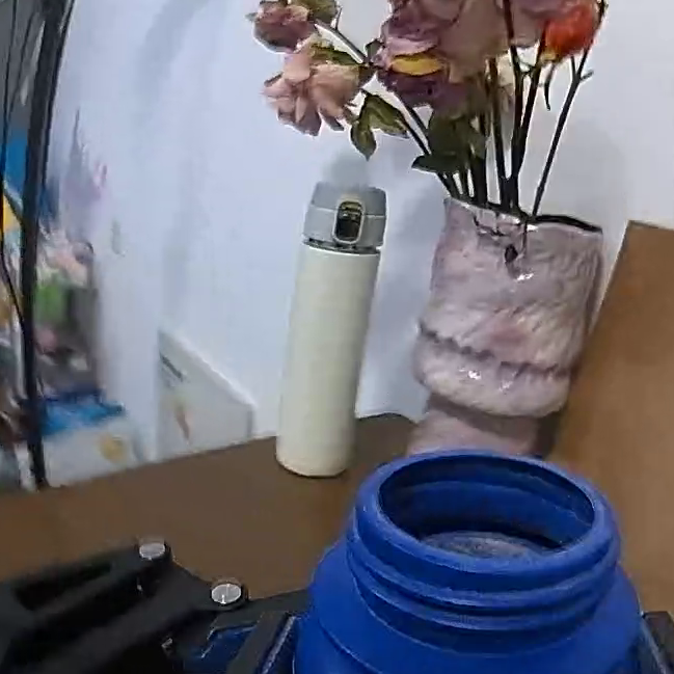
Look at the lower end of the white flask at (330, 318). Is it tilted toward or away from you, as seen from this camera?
away from me

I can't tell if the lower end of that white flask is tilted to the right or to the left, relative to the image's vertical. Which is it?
to the left

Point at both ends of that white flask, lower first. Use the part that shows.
(307, 477) and (359, 161)

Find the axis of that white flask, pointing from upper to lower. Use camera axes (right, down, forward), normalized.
[-0.15, 0.93, 0.33]

